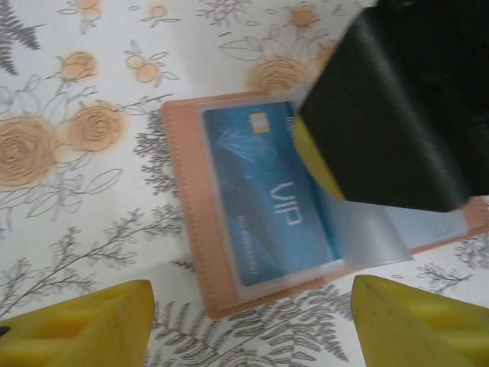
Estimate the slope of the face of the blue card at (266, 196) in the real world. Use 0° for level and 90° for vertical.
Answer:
6°
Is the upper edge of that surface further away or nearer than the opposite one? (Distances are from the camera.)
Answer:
Further away
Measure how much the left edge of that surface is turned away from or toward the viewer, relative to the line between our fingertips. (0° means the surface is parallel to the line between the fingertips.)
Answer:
Toward the viewer by 11°
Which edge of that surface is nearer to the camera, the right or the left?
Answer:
The left edge
